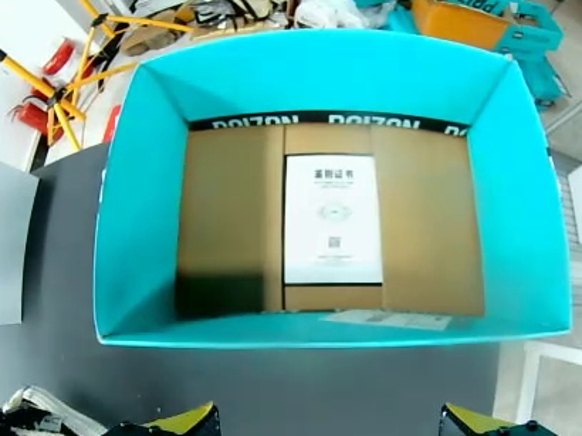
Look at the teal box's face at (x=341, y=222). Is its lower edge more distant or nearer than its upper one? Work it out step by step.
Normal (right, down, forward): [-0.13, -0.27, -0.96]
Result: nearer
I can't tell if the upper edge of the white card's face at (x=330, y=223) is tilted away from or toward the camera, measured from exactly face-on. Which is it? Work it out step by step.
Normal (right, down, forward): [-0.12, -0.27, -0.95]
Result: away from the camera
